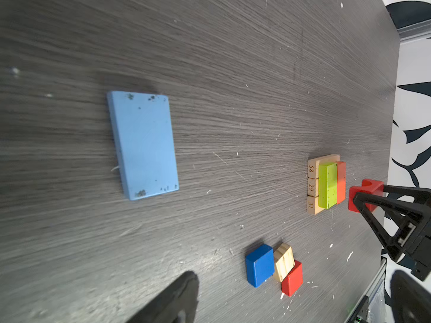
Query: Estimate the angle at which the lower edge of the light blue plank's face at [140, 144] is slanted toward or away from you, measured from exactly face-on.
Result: 0°
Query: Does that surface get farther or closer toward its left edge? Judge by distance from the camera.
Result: closer
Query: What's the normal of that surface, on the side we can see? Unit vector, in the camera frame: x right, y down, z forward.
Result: [0.48, 0.07, -0.88]
